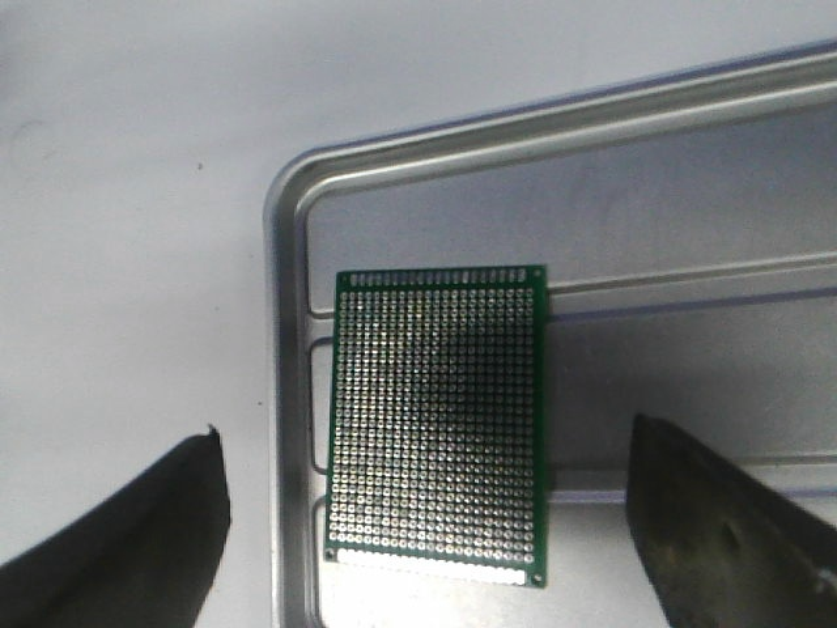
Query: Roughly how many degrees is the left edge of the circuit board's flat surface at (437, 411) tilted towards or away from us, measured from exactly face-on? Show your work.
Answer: Normal (right, down, forward): (-0.32, -0.12, -0.94)
Result: Away from us by 17 deg.
